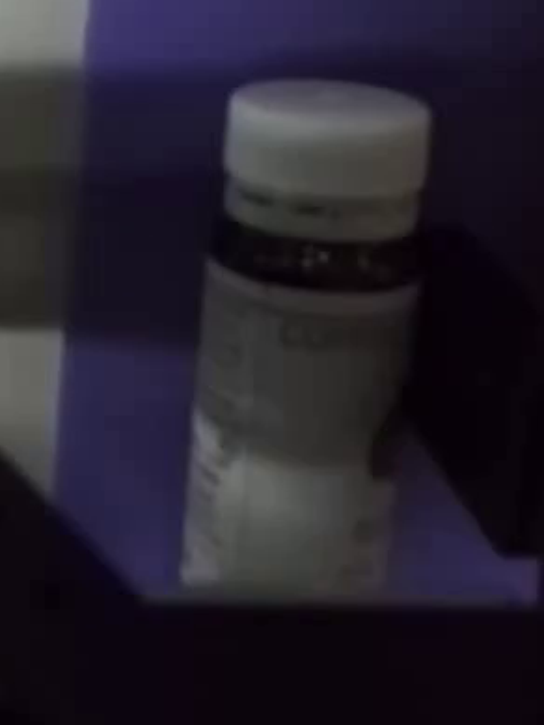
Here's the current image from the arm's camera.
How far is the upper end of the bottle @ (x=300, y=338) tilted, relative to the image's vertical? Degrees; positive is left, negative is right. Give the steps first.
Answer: Ends: upper (x=325, y=81); lower (x=275, y=606)
Result: -5
